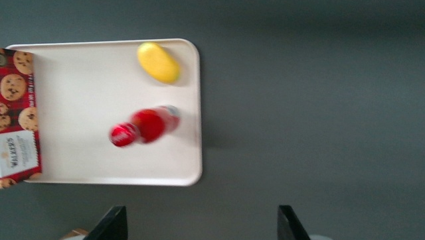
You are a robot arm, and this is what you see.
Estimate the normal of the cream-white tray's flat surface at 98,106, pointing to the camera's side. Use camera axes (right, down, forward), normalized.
x=-0.10, y=0.11, z=-0.99
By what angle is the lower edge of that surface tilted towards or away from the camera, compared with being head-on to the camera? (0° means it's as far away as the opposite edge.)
Away by 4 degrees.
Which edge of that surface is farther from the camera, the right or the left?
Left.
